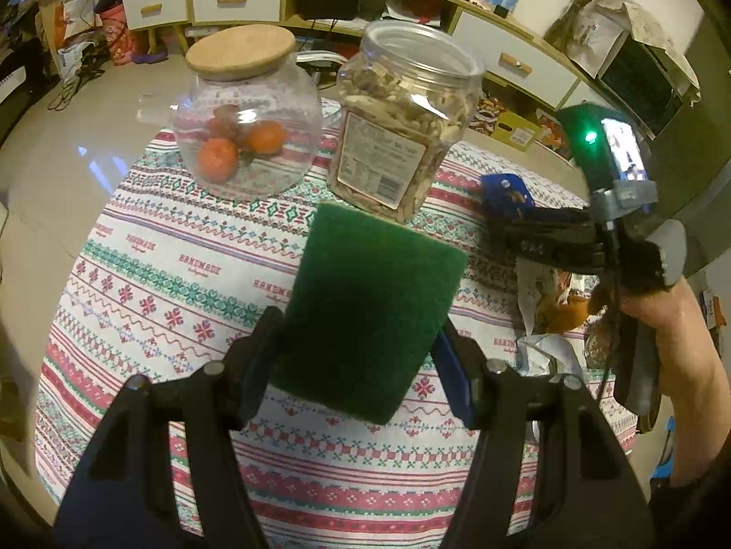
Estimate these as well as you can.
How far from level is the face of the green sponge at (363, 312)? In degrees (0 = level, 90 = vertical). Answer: 35°
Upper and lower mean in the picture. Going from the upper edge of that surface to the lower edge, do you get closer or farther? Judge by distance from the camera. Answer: Farther
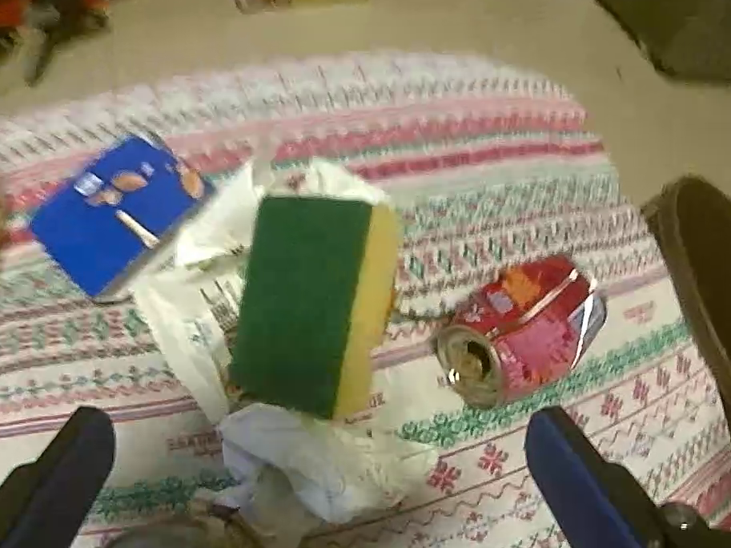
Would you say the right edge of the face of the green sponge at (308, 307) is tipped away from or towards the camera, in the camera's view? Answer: Towards the camera
